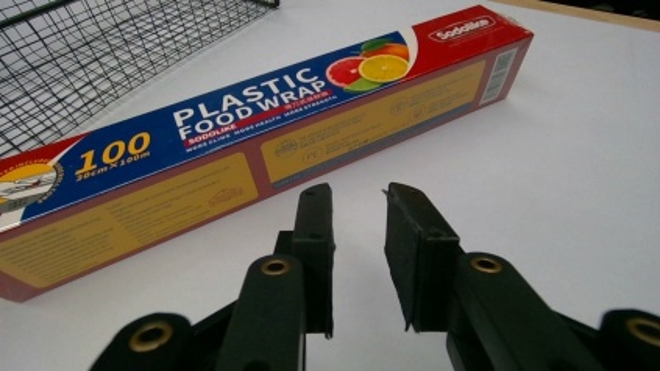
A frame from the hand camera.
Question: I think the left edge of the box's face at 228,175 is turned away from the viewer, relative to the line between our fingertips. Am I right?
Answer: No

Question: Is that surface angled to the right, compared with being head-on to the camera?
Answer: Yes

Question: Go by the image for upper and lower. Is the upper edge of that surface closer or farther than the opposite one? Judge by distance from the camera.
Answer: Closer

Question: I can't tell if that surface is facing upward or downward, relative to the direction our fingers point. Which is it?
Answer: Downward

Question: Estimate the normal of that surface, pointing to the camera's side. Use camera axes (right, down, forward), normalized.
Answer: (0.48, 0.66, -0.58)

